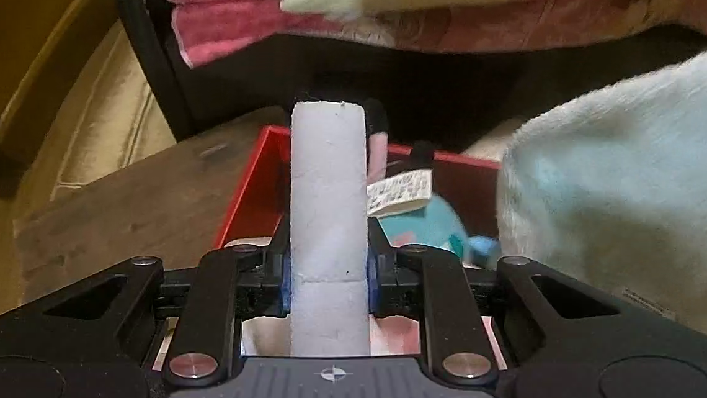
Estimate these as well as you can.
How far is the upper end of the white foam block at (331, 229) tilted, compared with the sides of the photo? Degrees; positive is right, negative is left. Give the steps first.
Ends: upper (331, 101); lower (330, 357)
Result: 0
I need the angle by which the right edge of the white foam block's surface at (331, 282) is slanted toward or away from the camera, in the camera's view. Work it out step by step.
Normal (right, down, forward): (0.05, -0.29, -0.96)
Result: Away from the camera by 1°.
